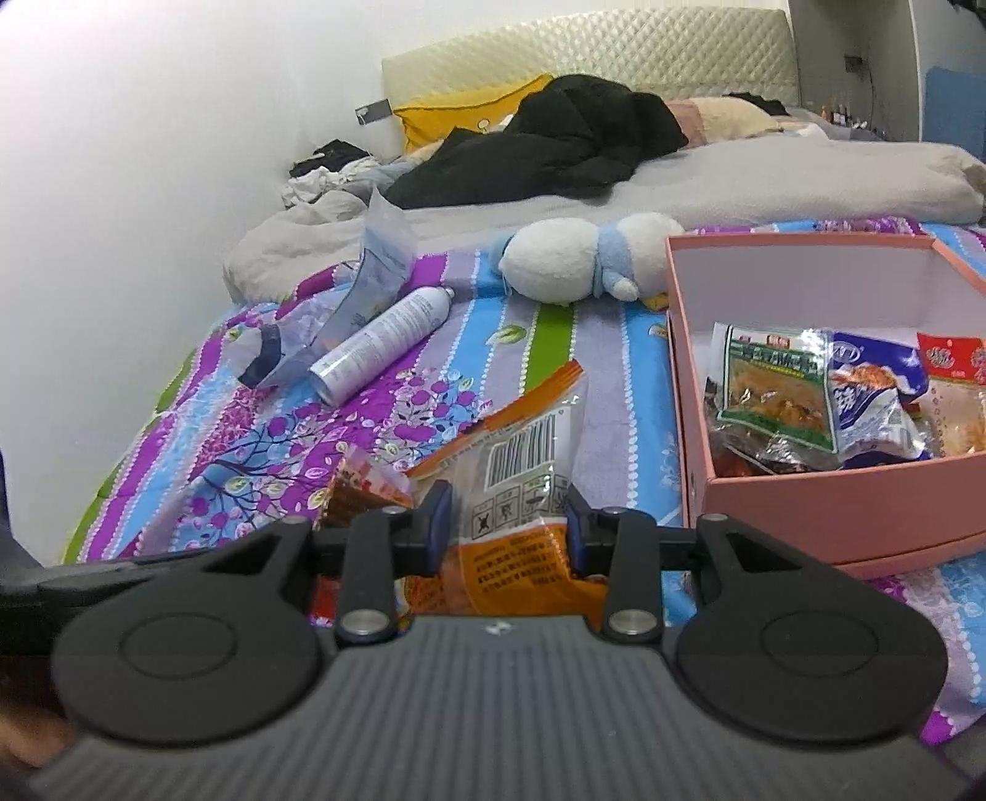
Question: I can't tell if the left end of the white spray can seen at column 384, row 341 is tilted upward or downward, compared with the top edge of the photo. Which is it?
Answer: down

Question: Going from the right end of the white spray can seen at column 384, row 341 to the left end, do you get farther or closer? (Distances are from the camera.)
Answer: closer

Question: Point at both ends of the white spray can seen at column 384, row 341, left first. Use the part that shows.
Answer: column 319, row 395 and column 450, row 289

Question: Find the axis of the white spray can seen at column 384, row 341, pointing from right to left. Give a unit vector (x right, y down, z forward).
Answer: x=-0.59, y=0.62, z=-0.51

